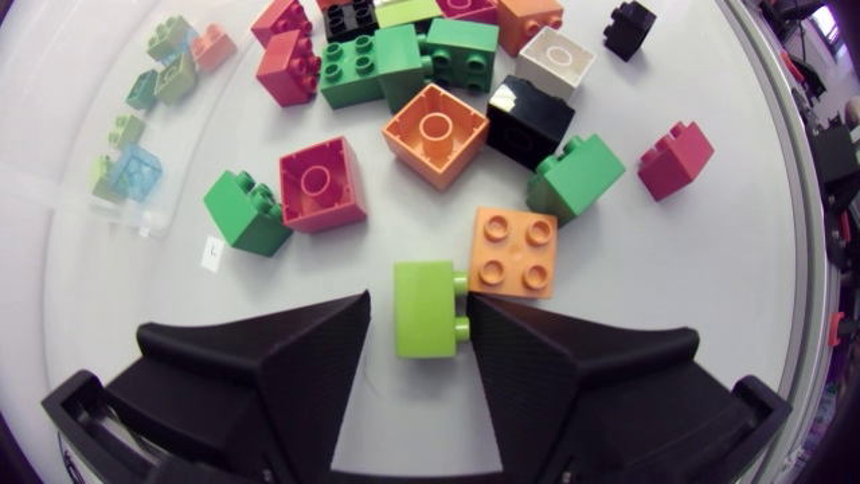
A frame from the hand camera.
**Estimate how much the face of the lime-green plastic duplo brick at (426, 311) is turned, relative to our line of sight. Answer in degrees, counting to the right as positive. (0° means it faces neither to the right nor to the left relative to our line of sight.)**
-4

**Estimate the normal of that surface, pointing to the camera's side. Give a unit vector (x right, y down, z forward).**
x=-0.07, y=-0.18, z=-0.98

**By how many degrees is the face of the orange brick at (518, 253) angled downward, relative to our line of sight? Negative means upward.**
-9

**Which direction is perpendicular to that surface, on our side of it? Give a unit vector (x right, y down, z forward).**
x=-0.04, y=-0.19, z=-0.98

